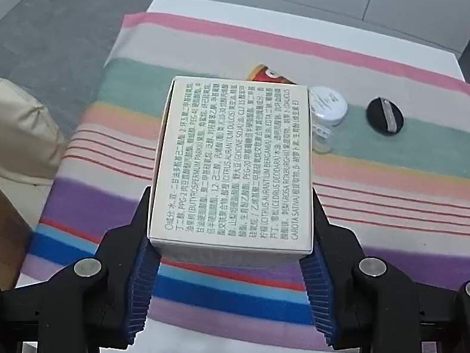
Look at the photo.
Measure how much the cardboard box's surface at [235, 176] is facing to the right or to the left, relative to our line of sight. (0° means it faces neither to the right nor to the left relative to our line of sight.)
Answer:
3° right
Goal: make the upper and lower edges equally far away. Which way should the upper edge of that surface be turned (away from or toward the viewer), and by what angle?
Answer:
Turn it 18° toward the viewer
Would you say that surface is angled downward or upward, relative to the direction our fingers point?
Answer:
Up
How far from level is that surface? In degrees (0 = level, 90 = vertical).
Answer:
12°
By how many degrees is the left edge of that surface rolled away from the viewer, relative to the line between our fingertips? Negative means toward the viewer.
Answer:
-1
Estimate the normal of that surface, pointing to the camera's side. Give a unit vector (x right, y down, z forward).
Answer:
(0.05, -0.30, -0.95)
